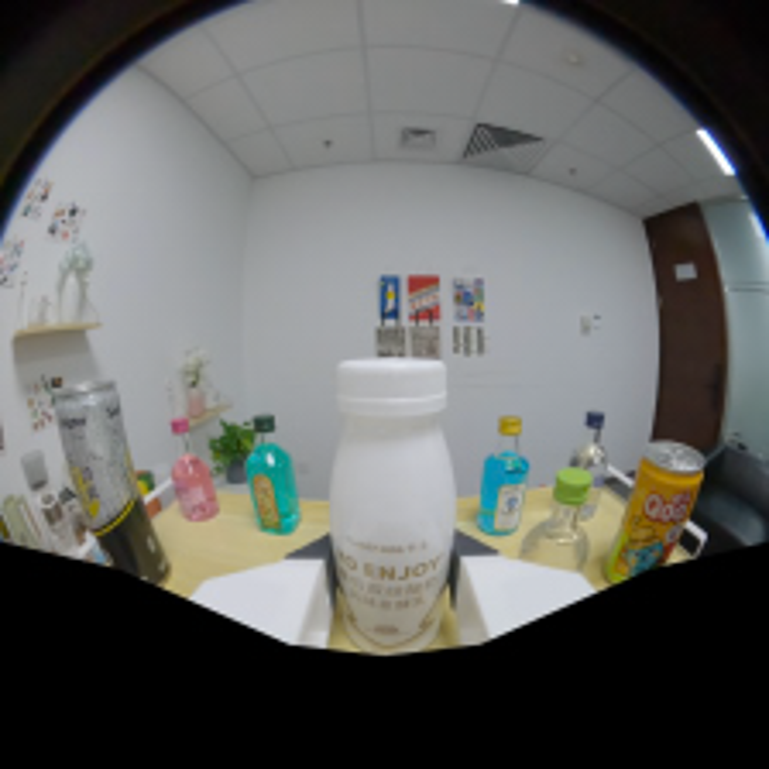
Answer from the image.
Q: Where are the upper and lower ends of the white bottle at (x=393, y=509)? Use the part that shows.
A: (x=394, y=358) and (x=390, y=654)
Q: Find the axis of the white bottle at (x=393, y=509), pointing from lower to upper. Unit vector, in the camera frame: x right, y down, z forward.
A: [0.00, -1.00, -0.04]
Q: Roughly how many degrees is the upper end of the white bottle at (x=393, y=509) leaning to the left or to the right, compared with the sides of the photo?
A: 1° right
